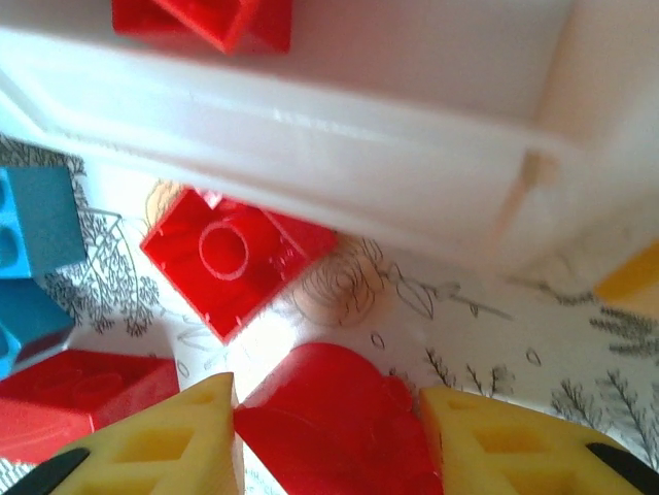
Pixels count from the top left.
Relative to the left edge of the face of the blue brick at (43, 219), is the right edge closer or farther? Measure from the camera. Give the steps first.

Normal (right, down, forward): [0.94, -0.03, -0.34]
Result: farther

